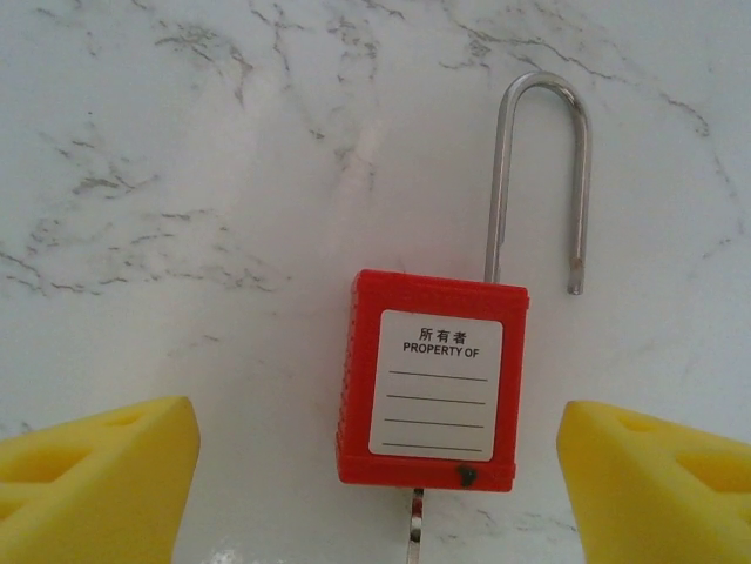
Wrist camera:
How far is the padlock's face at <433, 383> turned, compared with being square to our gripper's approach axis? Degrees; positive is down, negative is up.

-33

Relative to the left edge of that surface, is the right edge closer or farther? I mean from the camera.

farther

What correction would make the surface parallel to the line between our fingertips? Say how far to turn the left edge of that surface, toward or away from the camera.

turn it 8° away from the camera

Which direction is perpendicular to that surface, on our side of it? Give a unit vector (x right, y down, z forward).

[0.12, -0.05, -0.99]

